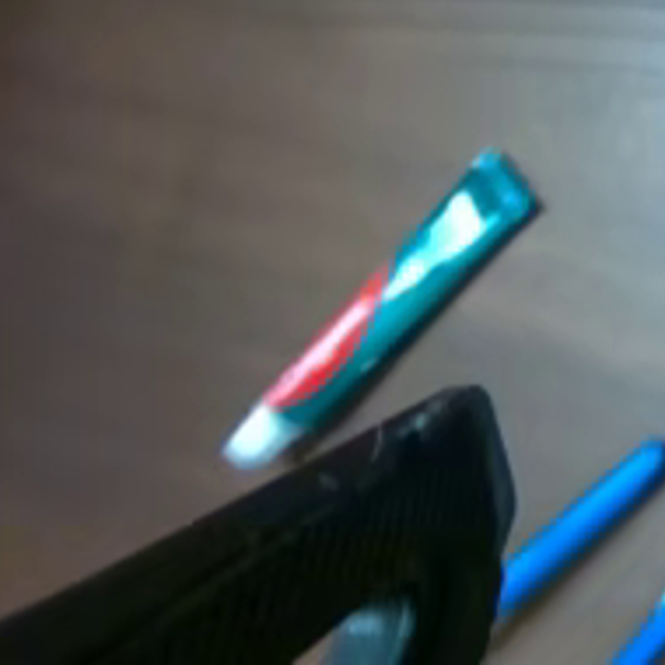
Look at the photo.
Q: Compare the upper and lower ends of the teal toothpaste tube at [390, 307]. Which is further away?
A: Lower
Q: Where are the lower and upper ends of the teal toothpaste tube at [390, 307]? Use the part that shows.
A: [236, 465] and [523, 172]
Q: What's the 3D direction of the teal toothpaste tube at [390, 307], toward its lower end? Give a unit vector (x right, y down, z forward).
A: x=-0.58, y=0.69, z=0.44
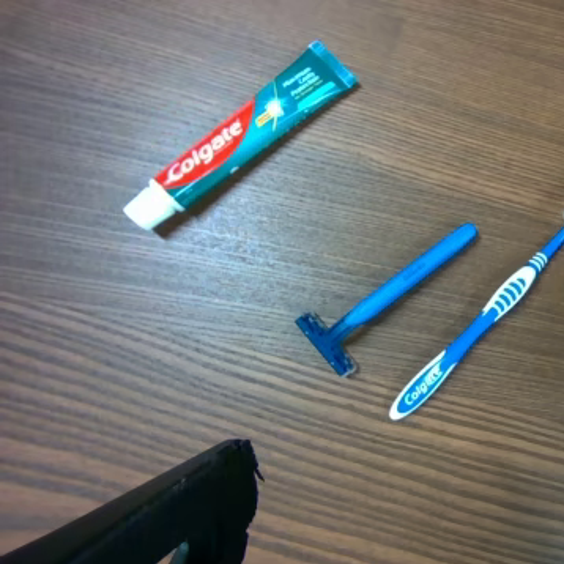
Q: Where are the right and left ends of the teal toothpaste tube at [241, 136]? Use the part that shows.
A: [342, 61] and [132, 219]
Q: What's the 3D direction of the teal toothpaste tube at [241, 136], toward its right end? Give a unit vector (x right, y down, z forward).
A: x=0.72, y=-0.69, z=0.00
